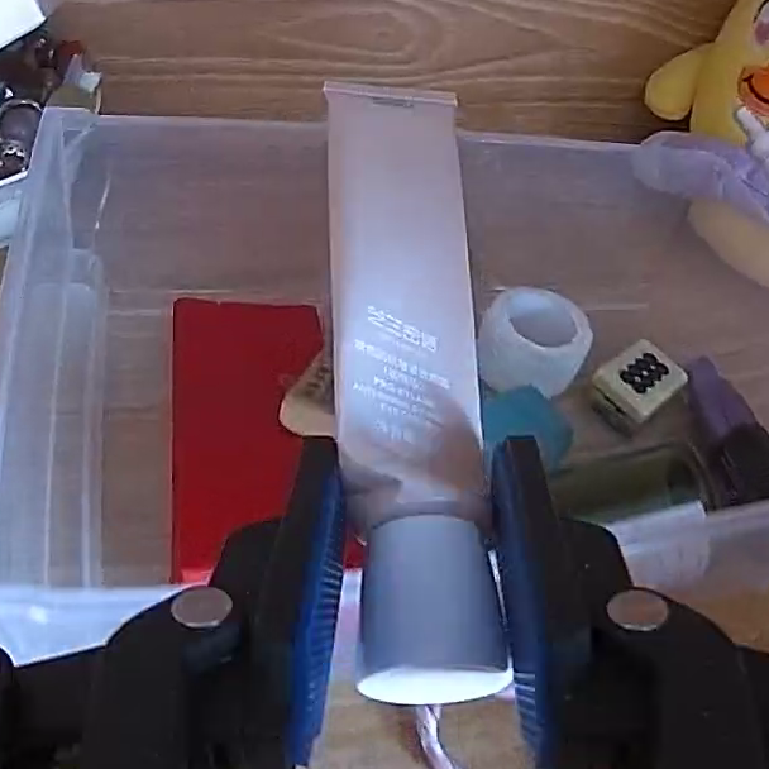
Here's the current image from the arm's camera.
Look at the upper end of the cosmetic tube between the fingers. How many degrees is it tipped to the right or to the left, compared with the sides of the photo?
4° left.

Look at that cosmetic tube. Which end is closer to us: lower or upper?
Lower.

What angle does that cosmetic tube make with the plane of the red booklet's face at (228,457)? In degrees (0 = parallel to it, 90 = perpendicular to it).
20°.

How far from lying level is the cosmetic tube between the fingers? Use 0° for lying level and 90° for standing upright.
5°.

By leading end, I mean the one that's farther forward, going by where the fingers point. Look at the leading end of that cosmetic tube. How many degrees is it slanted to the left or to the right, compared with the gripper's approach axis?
4° left.

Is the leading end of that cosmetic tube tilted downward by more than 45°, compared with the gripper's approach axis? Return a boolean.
False

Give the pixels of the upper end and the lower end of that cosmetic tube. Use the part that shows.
(389,81) and (436,706)

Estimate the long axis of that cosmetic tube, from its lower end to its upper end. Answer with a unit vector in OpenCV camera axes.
(-0.04, -0.83, 0.56)

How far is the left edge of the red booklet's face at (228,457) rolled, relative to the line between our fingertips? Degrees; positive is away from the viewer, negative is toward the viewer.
-7

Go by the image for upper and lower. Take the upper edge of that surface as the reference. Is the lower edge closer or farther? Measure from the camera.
Closer.

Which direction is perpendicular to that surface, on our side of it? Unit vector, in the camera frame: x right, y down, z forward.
(0.10, -0.81, -0.57)

